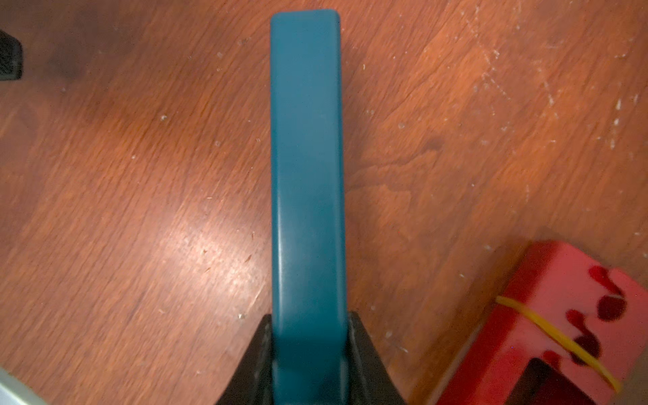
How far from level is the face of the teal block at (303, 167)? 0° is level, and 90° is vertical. 3°
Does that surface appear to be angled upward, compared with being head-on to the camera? yes
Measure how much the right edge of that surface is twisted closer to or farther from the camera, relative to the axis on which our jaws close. closer by 2°
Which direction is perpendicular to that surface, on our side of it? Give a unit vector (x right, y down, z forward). [0.00, -0.11, -0.99]
